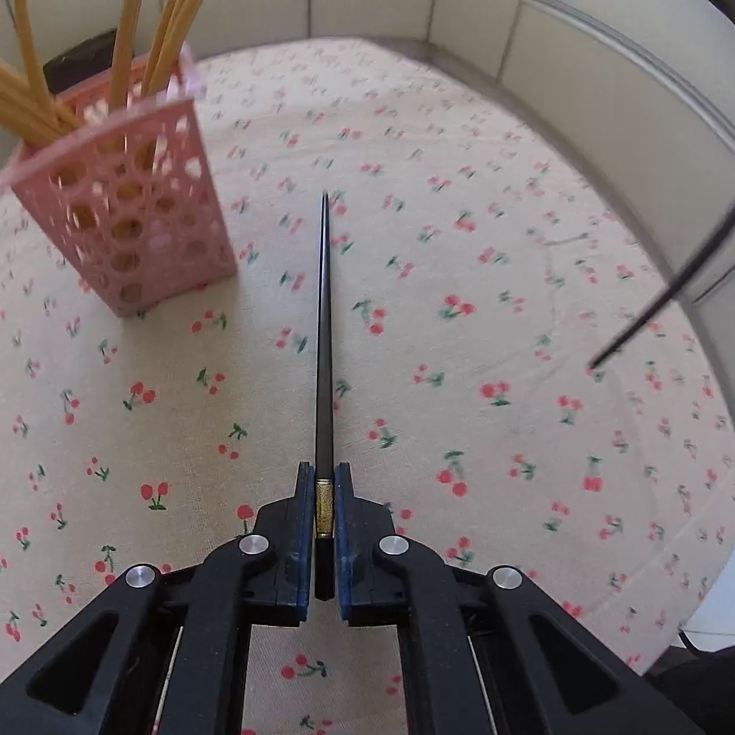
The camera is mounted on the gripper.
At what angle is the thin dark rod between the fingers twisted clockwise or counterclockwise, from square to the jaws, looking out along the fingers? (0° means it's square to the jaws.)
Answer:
0 deg
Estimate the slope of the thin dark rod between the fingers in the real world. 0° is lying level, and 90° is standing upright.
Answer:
4 deg
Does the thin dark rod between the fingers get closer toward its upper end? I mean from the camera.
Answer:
No
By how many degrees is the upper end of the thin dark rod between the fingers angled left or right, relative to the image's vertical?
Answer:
0 deg
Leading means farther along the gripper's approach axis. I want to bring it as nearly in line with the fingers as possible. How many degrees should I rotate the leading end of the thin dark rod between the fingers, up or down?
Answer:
Turn it 50 deg down
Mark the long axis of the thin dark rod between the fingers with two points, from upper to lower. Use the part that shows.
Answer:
<325, 191> and <324, 481>
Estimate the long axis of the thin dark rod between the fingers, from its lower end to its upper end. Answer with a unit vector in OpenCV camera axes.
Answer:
x=-0.05, y=-0.89, z=0.46
